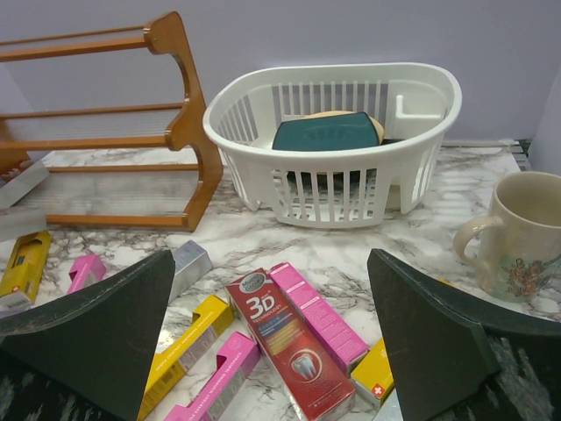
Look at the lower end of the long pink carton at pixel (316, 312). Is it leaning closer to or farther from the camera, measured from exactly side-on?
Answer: Closer to the camera
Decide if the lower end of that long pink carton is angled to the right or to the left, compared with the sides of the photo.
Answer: To the right
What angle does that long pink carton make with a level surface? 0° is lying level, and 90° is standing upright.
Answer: 0°
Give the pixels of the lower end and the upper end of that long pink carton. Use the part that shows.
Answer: (360, 365) and (276, 264)
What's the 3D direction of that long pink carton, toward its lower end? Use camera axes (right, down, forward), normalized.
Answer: (0.51, 0.51, -0.69)
